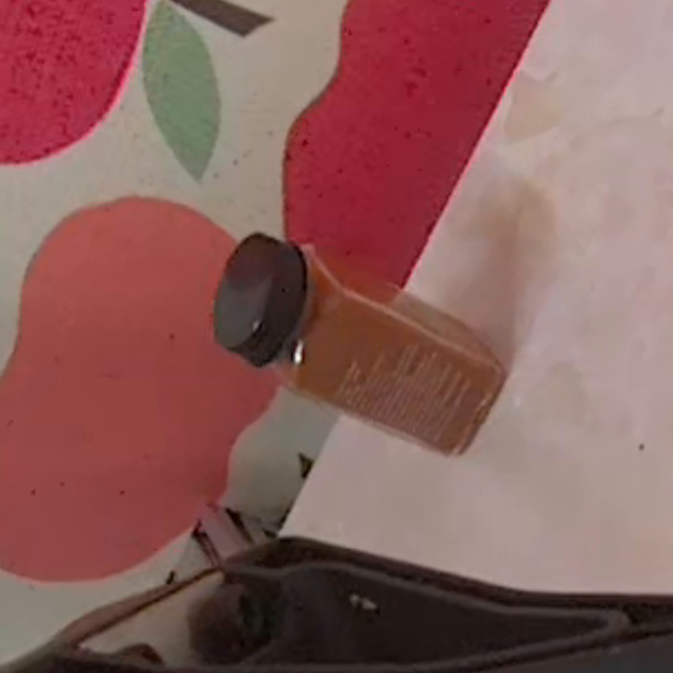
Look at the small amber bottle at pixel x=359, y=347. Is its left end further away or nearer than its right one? Nearer.
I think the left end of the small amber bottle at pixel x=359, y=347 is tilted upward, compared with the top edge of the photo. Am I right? Yes.
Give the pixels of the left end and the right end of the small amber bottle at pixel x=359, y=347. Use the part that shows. x=221, y=279 and x=490, y=413
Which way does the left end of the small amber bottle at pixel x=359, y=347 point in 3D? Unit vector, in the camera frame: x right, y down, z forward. [-0.81, -0.35, -0.48]
